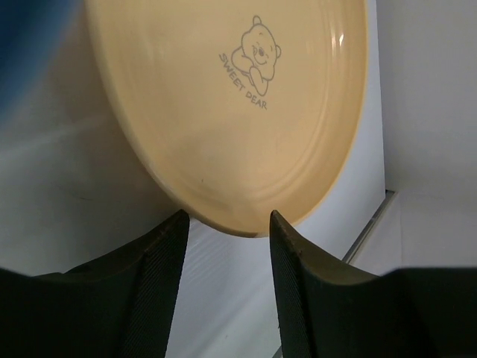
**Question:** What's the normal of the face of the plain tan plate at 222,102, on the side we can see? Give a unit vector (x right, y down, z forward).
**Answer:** x=0.73, y=0.10, z=-0.67

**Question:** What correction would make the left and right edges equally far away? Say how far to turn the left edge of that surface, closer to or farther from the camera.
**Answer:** Turn it 44° farther from the camera.

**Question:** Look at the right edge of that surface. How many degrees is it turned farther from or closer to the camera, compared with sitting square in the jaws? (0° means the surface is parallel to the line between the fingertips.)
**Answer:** 47° farther from the camera.

